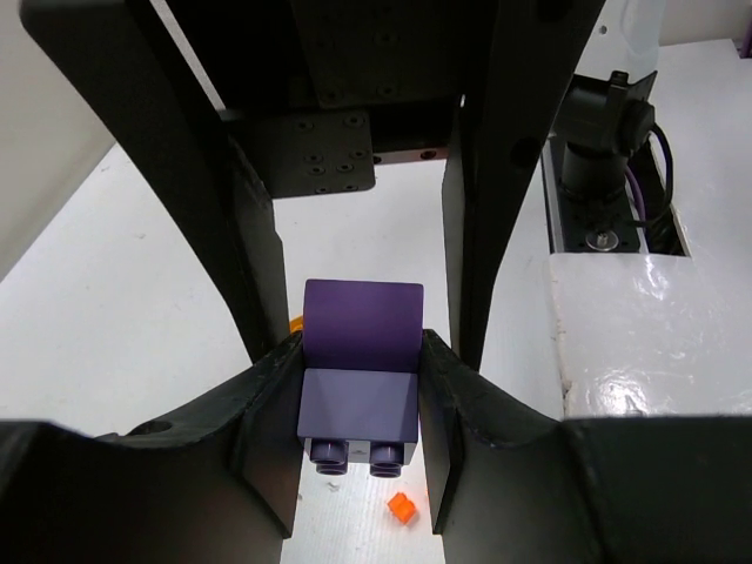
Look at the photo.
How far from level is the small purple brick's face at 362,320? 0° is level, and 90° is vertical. 38°
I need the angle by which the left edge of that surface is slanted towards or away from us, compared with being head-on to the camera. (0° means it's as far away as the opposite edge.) Away from us by 2°
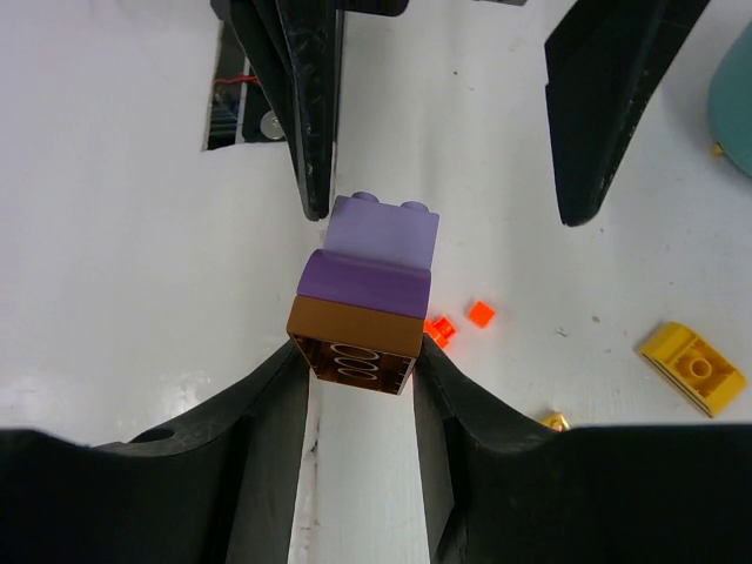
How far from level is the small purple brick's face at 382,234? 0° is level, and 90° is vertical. 16°
